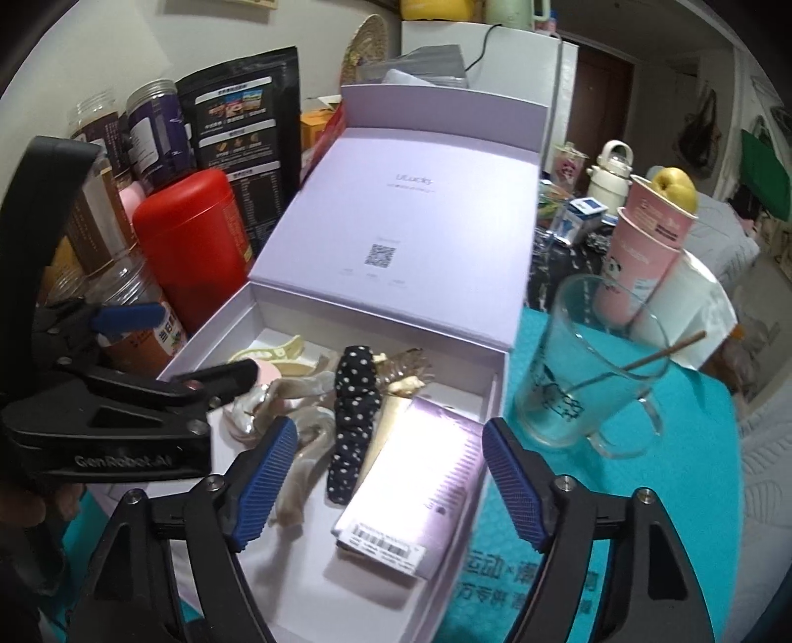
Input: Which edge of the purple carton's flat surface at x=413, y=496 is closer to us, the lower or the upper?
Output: The lower edge
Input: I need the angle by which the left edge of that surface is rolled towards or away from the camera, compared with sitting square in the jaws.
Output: 3 deg towards the camera
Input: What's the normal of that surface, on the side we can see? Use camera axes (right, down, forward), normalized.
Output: x=0.06, y=-0.71, z=-0.70
